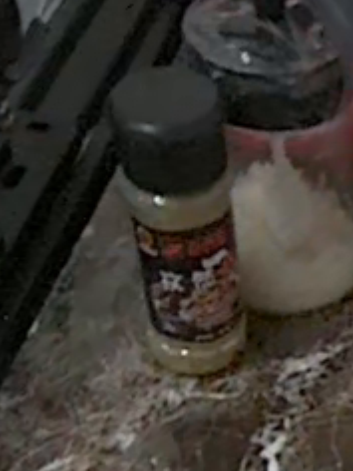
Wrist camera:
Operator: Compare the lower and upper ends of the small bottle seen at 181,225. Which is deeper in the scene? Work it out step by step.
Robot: Ends: lower 203,376; upper 160,68
Axis, upper to lower (right, down, forward): [0.11, 0.80, 0.58]
Result: the lower end
